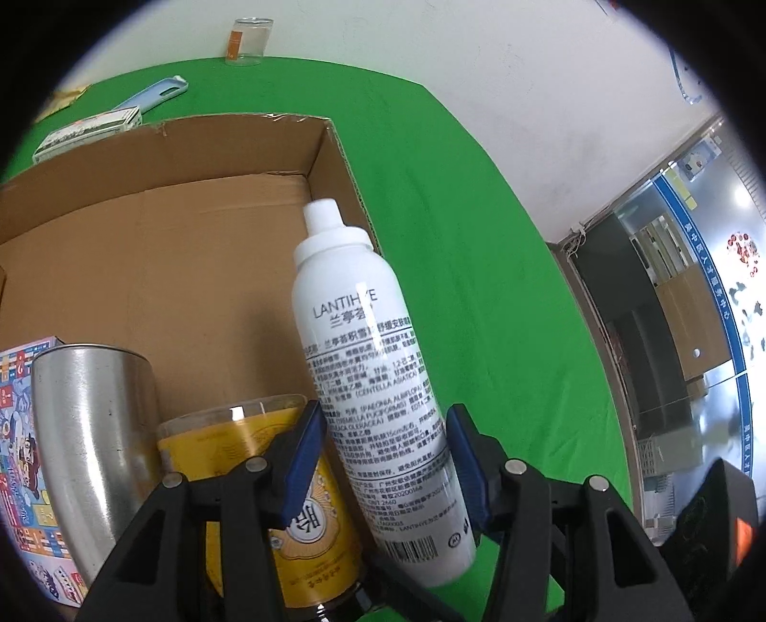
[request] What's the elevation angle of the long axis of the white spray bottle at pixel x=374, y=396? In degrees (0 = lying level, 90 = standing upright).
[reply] 5 deg
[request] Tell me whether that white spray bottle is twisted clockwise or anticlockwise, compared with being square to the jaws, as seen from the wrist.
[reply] Anticlockwise
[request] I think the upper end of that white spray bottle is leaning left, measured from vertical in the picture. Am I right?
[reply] Yes
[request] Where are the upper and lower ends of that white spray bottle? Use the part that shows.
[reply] x=314, y=200 and x=442, y=585
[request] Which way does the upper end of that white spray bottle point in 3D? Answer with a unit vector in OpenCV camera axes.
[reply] [-0.31, -0.92, 0.23]
